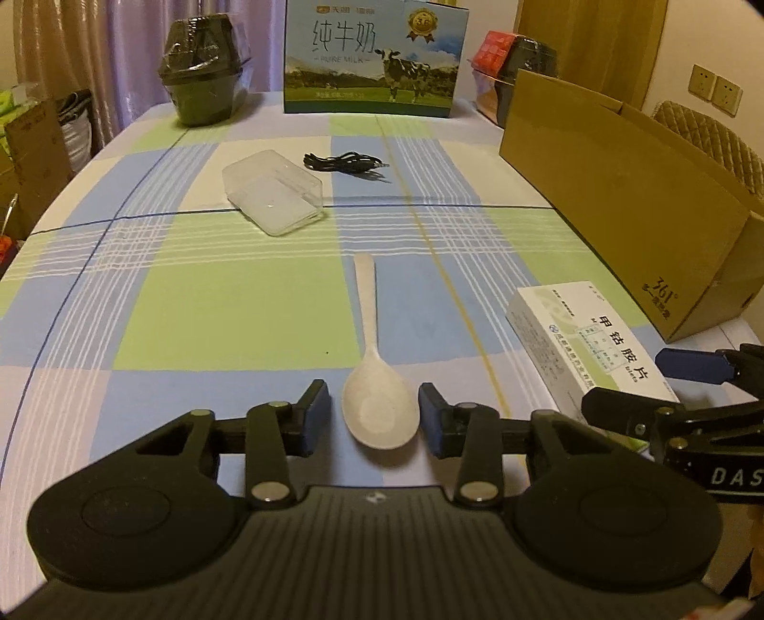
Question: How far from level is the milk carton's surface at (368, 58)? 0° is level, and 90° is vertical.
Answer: 90 degrees.

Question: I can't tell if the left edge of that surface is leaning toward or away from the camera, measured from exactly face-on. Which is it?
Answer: Toward the camera.

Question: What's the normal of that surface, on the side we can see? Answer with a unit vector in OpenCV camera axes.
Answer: [0.19, 0.73, -0.65]

